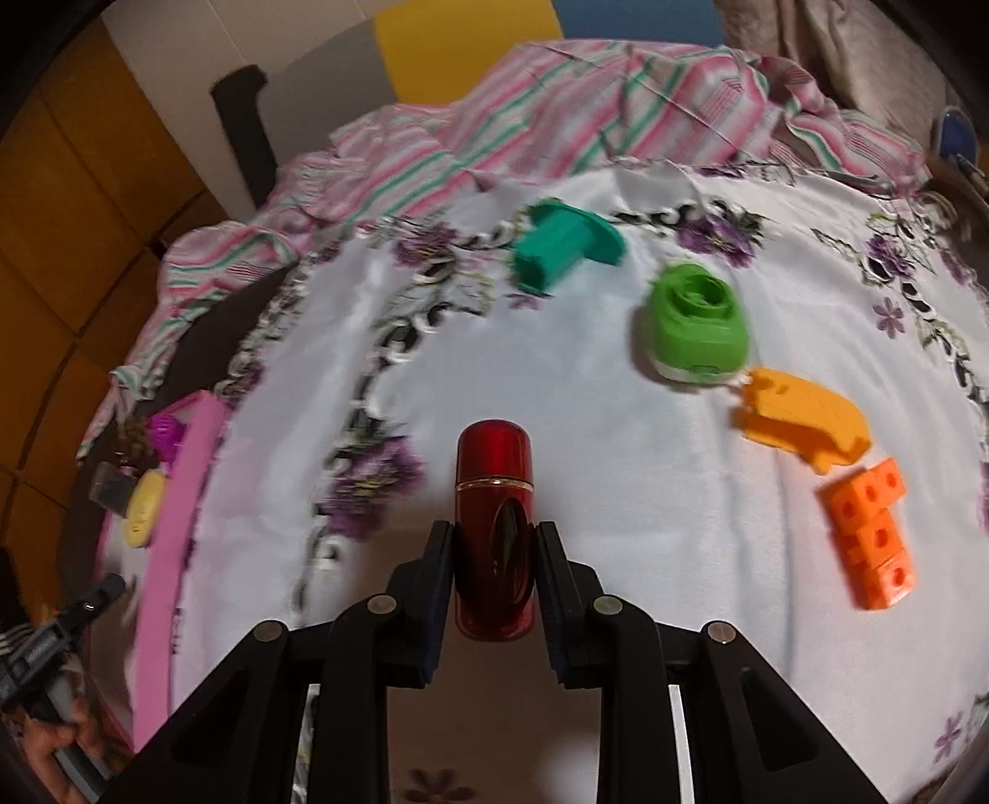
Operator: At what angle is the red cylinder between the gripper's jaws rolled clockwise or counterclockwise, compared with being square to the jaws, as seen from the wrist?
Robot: counterclockwise by 1 degree
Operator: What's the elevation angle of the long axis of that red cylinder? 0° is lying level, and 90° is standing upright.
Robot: 9 degrees
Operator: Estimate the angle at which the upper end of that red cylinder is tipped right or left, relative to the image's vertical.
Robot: left by 1 degree
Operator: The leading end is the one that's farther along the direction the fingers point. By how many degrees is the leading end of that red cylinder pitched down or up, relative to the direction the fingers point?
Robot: up by 54 degrees
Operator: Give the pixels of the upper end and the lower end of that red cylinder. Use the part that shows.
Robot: 493,420 and 497,641
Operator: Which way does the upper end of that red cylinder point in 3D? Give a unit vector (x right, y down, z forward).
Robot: [-0.02, -0.90, 0.44]
